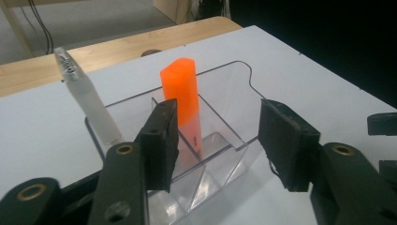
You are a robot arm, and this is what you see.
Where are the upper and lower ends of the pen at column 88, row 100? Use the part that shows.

column 57, row 48 and column 116, row 145

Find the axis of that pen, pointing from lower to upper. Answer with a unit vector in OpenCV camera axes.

[-0.30, -0.85, -0.44]

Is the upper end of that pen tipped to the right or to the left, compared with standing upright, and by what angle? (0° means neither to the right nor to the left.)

12 degrees left

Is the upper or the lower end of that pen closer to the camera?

Upper

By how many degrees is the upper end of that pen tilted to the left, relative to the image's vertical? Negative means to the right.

31

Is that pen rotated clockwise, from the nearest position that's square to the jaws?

No

